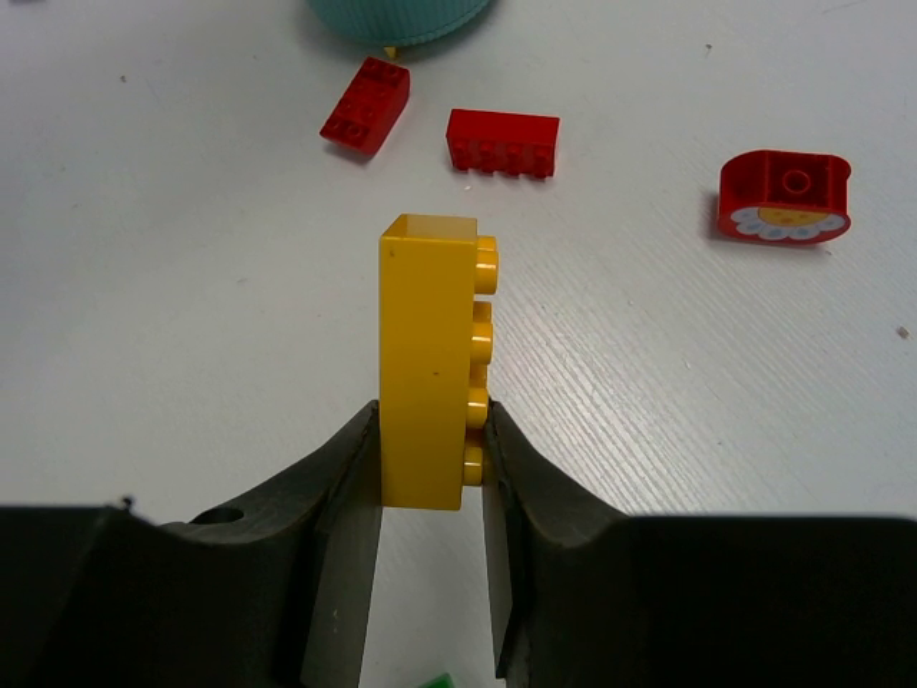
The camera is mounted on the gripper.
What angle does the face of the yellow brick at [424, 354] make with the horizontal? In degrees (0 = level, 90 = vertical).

38 degrees

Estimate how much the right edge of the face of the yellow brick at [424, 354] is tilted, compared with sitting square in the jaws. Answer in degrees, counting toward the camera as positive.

2

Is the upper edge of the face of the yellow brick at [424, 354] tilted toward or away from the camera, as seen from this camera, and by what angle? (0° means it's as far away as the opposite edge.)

23 degrees toward the camera

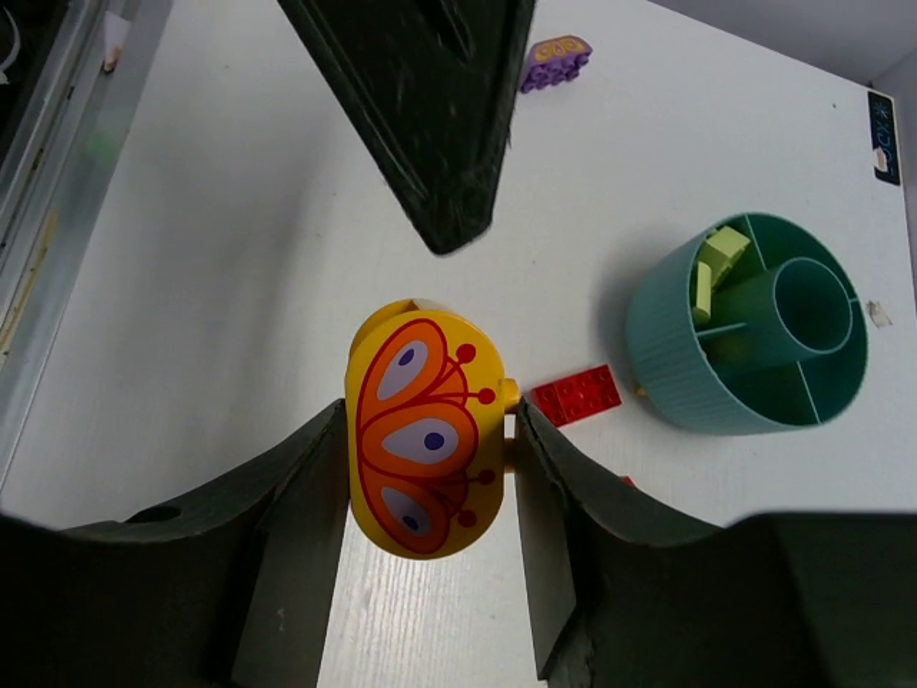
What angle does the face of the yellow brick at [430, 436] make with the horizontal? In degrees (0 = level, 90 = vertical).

24 degrees

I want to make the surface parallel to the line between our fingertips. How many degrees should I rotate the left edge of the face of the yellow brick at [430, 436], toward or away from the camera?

Turn it 8 degrees away from the camera

